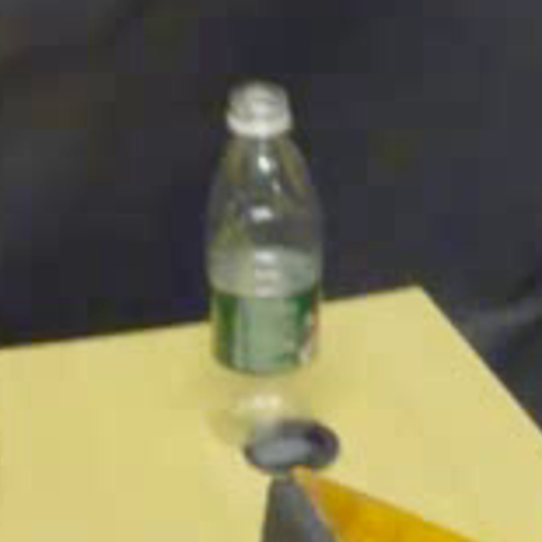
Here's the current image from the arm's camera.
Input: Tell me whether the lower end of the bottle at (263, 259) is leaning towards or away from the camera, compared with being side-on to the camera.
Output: Away
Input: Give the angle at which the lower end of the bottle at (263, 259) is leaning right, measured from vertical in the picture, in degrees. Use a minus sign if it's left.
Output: -1
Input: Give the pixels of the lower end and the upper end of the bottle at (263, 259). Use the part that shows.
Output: (257, 435) and (263, 82)
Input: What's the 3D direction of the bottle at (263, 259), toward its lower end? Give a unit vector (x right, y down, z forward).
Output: [-0.01, 0.96, 0.28]
